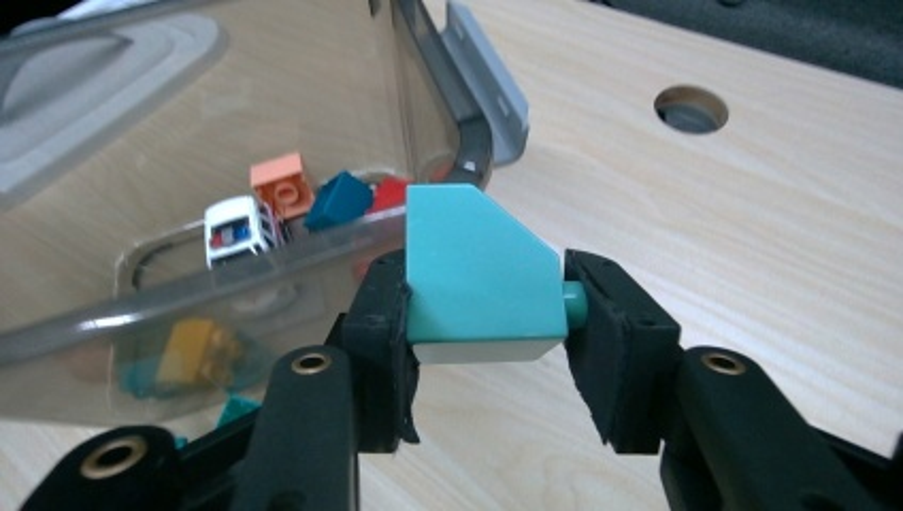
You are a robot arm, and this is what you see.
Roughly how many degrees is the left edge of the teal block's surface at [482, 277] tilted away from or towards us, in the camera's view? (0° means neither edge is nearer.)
towards us by 4°
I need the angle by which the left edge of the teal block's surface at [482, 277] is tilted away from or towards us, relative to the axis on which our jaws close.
away from us by 1°
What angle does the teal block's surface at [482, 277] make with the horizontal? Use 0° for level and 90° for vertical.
9°
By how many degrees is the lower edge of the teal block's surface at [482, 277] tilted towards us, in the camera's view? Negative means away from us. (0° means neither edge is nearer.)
20
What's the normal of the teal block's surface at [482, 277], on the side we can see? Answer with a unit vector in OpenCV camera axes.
x=0.00, y=-0.39, z=-0.92
